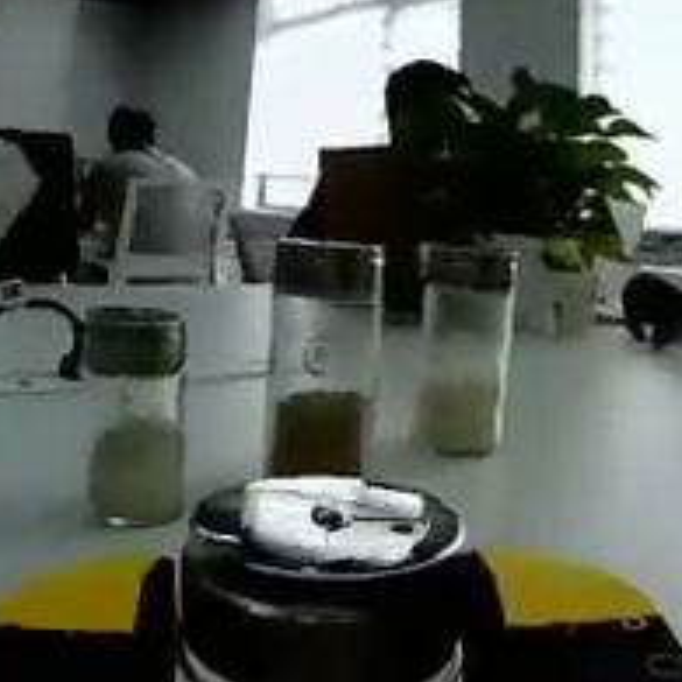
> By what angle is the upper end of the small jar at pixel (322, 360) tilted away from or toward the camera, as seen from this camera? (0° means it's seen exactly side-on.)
12 deg toward
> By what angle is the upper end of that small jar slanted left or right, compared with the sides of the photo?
3 deg right
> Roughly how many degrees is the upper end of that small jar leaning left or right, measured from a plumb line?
1 deg left
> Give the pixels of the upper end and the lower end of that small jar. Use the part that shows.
(329, 242) and (316, 478)
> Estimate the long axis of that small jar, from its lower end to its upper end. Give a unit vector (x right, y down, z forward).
x=0.05, y=-0.98, z=-0.17
